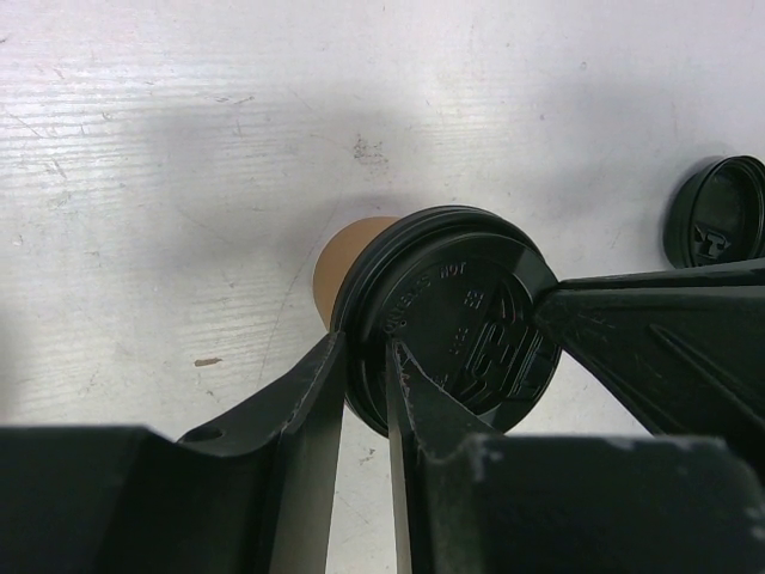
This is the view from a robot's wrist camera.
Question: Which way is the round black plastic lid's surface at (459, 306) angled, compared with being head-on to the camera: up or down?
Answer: down

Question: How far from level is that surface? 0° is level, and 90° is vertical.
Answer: 3°

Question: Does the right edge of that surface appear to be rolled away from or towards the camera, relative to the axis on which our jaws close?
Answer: away

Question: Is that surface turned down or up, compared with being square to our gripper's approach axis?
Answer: up

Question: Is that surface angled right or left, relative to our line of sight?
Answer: right

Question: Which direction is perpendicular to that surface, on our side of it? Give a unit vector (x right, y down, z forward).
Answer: x=0.34, y=0.30, z=-0.89

